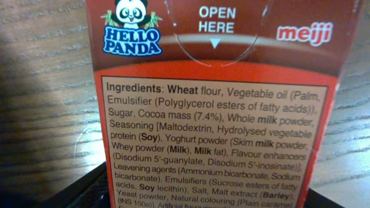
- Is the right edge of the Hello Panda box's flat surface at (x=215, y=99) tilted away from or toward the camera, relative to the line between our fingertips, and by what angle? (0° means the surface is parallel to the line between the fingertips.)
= 4 degrees toward the camera.
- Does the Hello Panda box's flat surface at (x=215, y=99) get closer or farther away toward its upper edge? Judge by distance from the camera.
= Closer.
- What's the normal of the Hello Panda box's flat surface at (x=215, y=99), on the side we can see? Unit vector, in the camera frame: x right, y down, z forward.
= x=-0.07, y=0.25, z=-0.97
